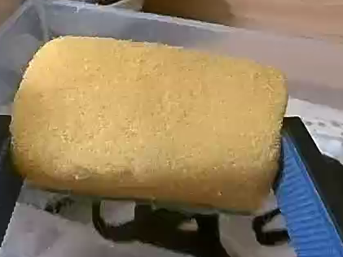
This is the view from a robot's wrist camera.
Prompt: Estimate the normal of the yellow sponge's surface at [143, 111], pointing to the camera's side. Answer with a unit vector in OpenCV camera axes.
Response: x=0.13, y=-0.32, z=-0.94

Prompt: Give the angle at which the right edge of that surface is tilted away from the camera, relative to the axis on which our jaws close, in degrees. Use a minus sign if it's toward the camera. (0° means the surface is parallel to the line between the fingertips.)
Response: 5

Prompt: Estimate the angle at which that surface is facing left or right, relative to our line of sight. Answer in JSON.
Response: {"direction": "right", "degrees": 5}

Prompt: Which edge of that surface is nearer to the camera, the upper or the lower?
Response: lower

